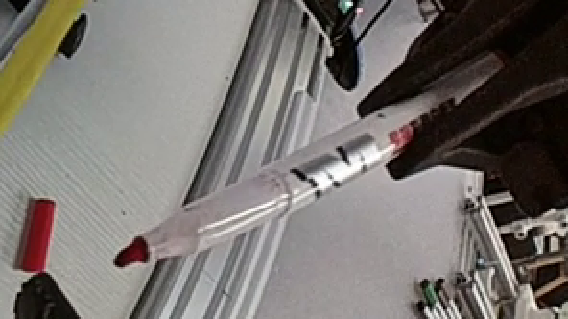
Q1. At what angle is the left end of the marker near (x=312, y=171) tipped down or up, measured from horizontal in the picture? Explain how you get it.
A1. Ends: left (x=115, y=263); right (x=498, y=57)
Result: 28° down

